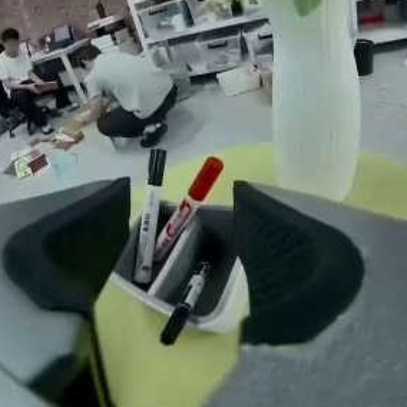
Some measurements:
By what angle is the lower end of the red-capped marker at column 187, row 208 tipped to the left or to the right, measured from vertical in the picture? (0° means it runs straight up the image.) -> 33° to the left
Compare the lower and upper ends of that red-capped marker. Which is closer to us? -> the upper end
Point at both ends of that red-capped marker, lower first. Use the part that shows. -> column 152, row 259 and column 217, row 158
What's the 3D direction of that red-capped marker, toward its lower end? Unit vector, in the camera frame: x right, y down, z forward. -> (-0.47, 0.71, 0.53)
